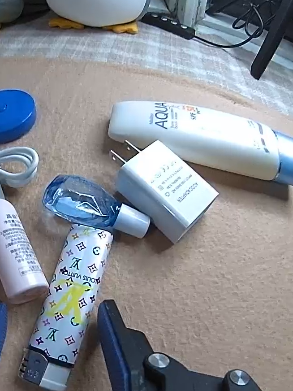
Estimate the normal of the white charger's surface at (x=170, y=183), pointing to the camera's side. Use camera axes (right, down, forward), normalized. (0.18, -0.51, -0.84)
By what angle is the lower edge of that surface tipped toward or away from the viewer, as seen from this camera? 35 degrees toward
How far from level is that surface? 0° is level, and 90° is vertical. 2 degrees
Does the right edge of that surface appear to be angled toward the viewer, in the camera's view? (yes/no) no
